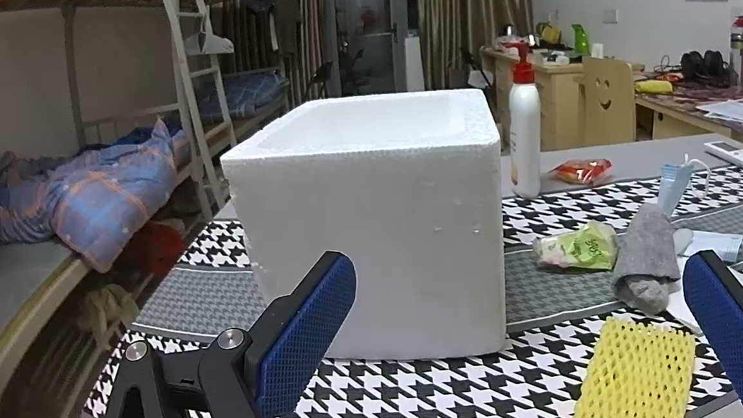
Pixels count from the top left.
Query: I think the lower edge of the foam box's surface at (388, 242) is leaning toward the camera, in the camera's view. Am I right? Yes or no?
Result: No.
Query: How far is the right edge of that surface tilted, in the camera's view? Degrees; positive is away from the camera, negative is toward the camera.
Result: -7
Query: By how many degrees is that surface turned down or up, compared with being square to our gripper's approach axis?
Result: 1 degree down.
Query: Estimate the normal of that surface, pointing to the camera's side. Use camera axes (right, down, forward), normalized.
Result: [-0.15, 0.44, -0.89]
